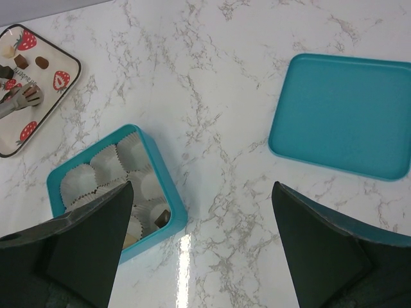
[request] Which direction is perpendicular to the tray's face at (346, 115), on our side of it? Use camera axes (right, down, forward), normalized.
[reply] (-0.26, -0.32, -0.91)
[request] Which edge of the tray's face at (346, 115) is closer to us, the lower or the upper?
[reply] lower
